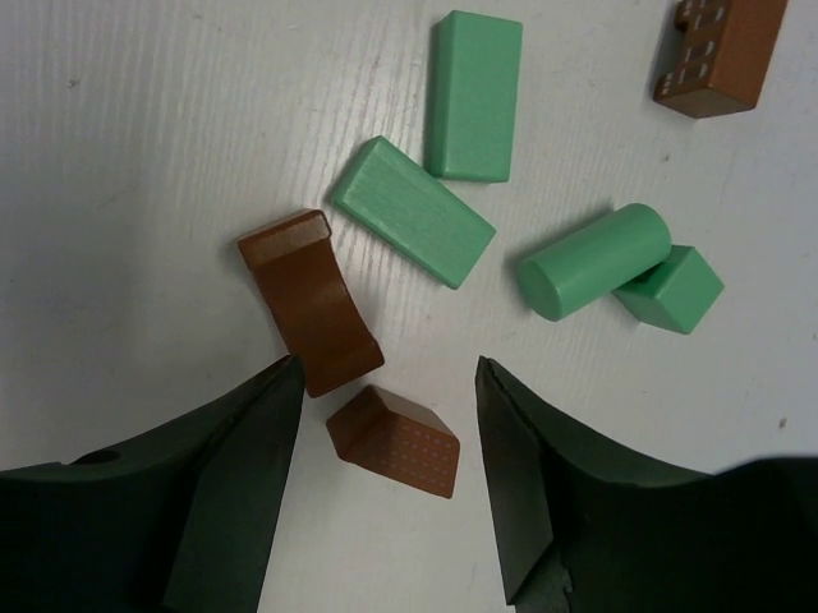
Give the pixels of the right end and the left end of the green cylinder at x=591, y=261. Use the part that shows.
x=663, y=221 and x=524, y=297
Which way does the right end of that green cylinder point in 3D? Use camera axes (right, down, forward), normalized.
[0.87, -0.45, 0.18]
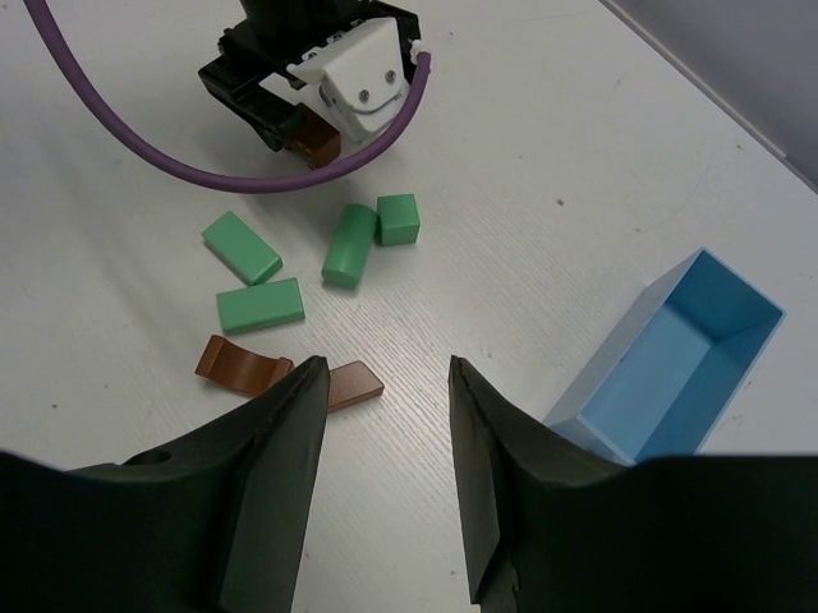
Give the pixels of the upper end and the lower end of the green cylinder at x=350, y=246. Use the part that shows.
x=362, y=205 and x=338, y=286
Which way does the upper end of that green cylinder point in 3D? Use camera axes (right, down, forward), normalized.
[0.21, -0.92, 0.34]
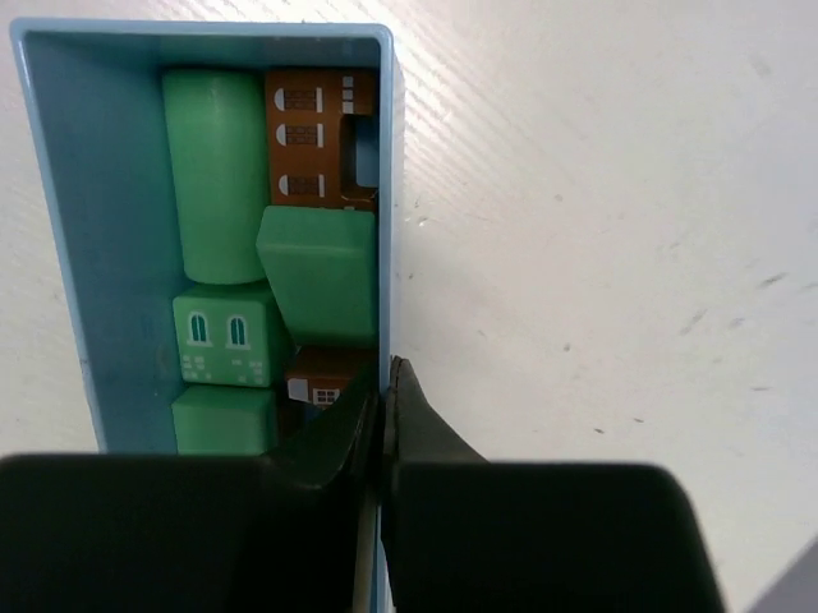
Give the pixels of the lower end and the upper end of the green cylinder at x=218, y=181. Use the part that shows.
x=222, y=284 and x=214, y=69
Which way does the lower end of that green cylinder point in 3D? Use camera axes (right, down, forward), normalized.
[-0.09, 0.94, 0.33]
